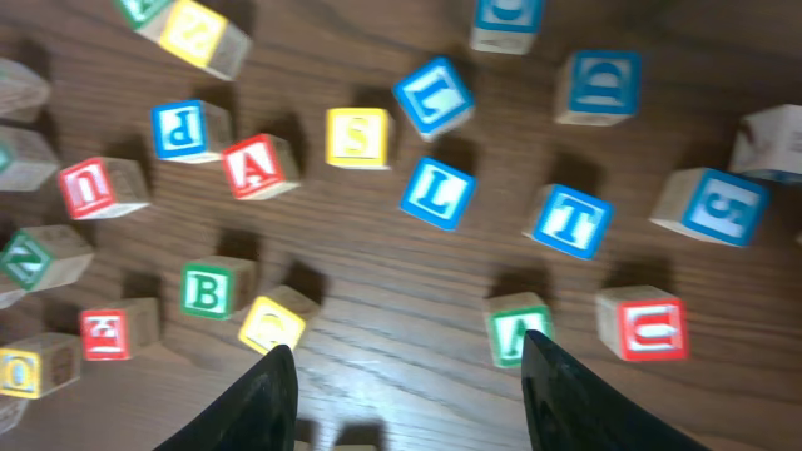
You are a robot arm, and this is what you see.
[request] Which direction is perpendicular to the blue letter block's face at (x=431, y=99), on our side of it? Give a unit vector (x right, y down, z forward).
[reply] (-0.13, 0.06, -0.99)
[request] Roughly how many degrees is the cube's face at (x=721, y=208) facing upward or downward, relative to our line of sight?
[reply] Down by 2°
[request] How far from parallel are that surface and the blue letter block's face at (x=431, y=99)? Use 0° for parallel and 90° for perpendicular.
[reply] 1°
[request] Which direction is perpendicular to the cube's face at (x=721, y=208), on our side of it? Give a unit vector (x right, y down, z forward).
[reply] (-0.13, 0.07, -0.99)
